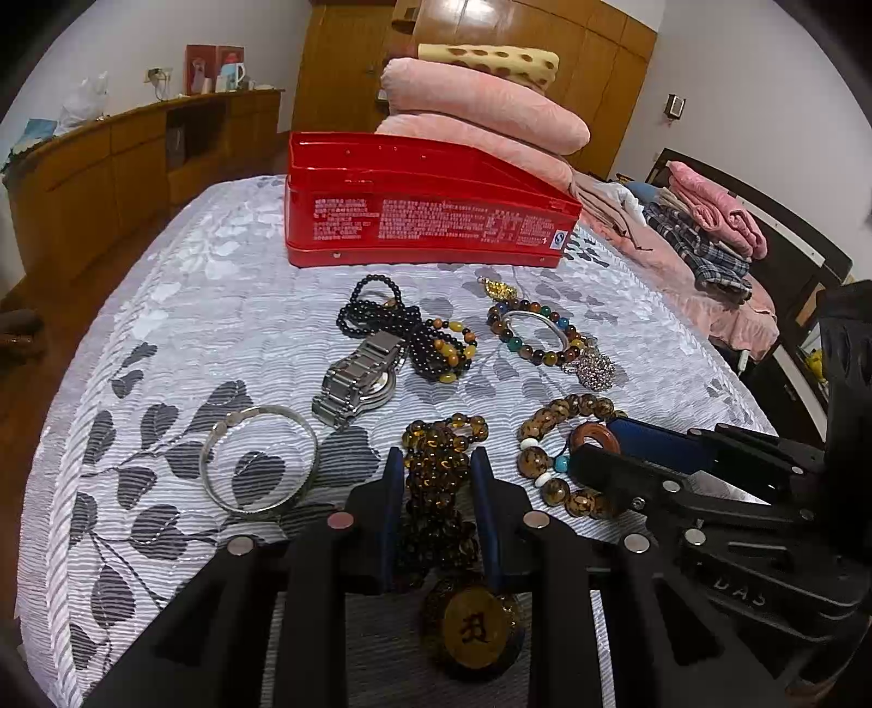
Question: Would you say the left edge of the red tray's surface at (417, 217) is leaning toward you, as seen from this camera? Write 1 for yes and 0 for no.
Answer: 1

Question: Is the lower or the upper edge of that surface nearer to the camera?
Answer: Upper.

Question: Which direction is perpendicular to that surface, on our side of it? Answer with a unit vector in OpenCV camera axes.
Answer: x=0.37, y=0.68, z=-0.63

